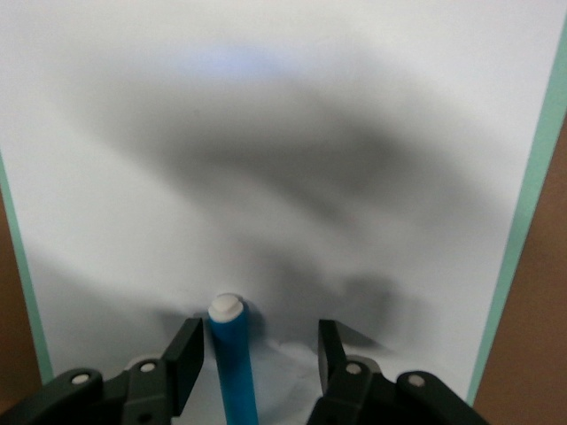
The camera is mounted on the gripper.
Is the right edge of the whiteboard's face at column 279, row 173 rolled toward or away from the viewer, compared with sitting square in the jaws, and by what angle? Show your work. Normal (right, down, forward): x=-0.09, y=0.30, z=-0.95
Line between the fingertips: x=1.00, y=-0.01, z=0.00
Result: Toward by 5°
